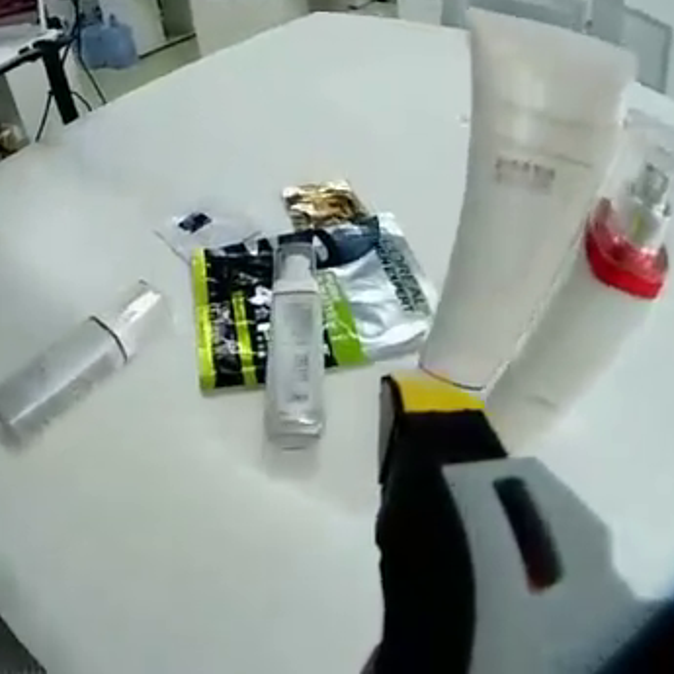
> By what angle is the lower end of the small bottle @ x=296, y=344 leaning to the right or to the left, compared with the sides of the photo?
0 degrees
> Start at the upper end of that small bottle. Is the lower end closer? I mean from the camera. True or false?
true
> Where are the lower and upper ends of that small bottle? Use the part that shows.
x=292, y=446 and x=293, y=242
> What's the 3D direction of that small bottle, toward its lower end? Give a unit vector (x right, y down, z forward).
x=0.09, y=0.82, z=-0.57
